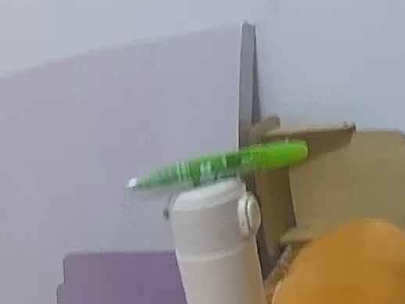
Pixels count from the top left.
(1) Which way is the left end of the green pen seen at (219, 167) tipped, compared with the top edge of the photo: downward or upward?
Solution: down
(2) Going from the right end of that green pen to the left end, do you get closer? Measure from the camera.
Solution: yep
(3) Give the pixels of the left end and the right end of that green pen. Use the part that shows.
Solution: (129, 187) and (310, 150)
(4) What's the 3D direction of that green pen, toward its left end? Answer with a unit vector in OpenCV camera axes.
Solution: x=-0.98, y=0.16, z=-0.11
